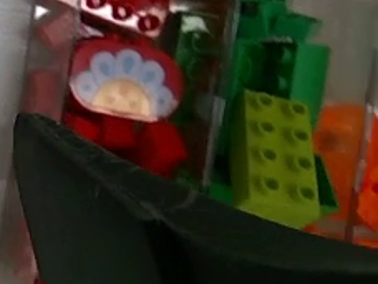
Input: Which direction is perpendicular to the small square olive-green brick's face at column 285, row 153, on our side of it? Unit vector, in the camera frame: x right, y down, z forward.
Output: [0.39, -0.47, -0.80]
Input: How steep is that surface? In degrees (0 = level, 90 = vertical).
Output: 37 degrees.
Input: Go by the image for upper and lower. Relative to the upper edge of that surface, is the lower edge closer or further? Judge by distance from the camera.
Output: Closer.
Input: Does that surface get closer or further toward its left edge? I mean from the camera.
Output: Closer.
